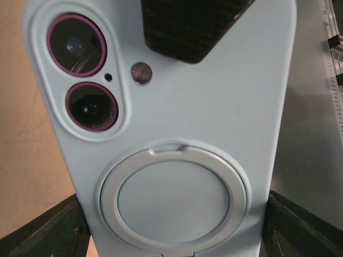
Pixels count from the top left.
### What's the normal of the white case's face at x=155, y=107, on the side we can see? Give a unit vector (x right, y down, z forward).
[0.01, 0.41, -0.91]

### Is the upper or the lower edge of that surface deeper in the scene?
the lower edge

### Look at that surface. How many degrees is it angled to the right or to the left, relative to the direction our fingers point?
to the right by 1 degree

